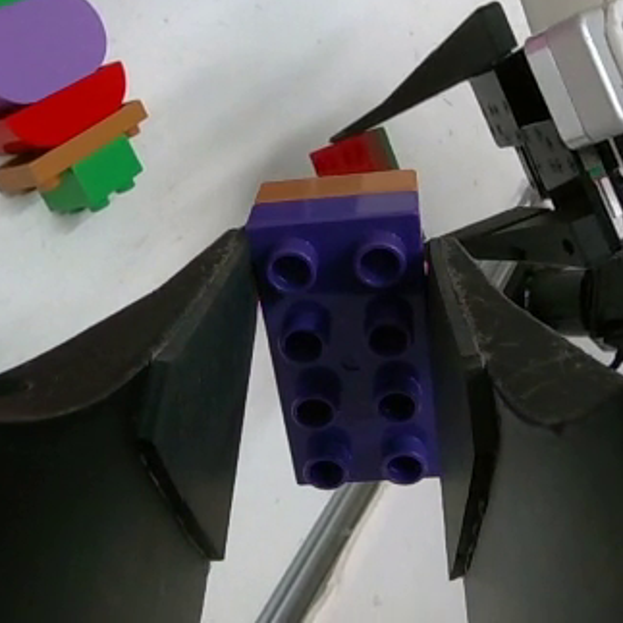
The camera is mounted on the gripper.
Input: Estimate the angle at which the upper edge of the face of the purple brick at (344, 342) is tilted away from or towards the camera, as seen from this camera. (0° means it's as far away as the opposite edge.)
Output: Towards by 33°.
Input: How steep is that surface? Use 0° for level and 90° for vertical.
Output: 61°.
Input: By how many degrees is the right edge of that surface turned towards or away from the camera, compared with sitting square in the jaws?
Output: 0°.
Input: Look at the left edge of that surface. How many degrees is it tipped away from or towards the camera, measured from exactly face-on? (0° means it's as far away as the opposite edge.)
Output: Away by 3°.
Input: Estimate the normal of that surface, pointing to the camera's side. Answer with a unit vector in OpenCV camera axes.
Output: x=-0.08, y=0.51, z=-0.85
